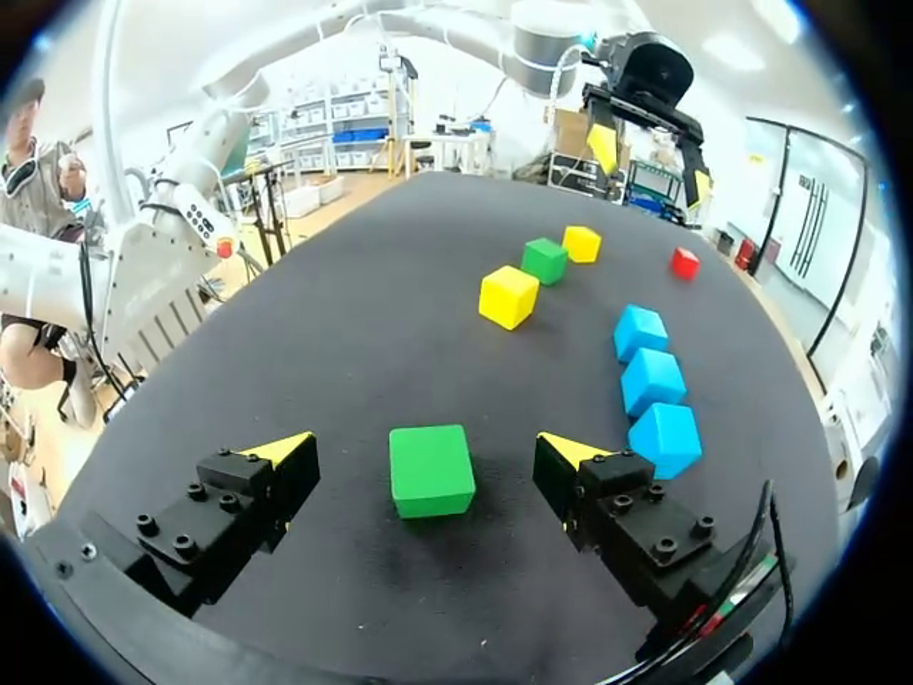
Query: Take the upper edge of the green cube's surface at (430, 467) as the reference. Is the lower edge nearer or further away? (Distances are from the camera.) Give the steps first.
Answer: Normal (right, down, forward): [0.05, -0.74, -0.67]
Result: nearer
